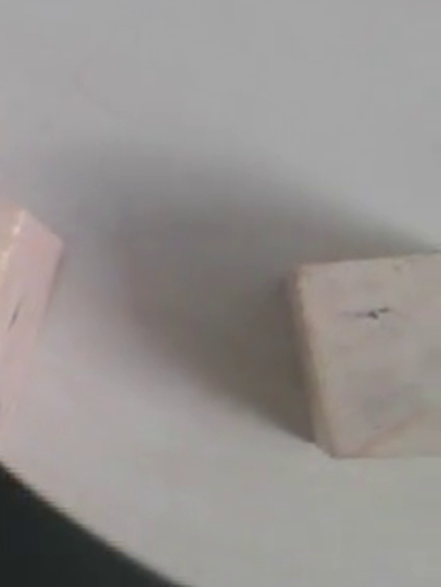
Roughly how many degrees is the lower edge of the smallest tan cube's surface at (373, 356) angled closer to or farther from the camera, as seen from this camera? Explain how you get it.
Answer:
Normal (right, down, forward): [-0.03, -0.05, -1.00]
Result: 0 degrees
